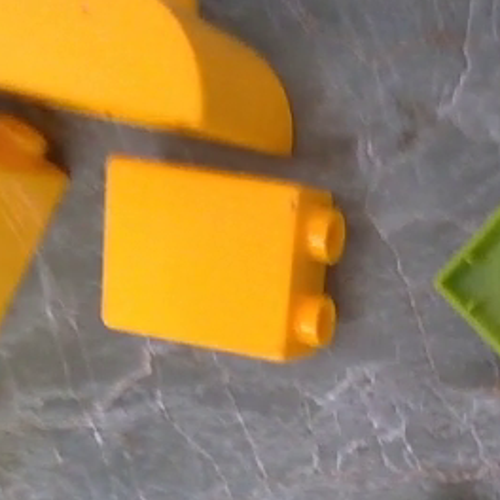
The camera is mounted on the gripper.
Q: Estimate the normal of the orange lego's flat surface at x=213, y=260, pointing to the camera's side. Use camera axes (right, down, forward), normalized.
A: x=-0.48, y=0.00, z=-0.88
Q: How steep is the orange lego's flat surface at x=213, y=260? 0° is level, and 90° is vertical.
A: 1°.
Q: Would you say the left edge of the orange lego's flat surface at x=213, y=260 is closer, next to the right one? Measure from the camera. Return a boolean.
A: False
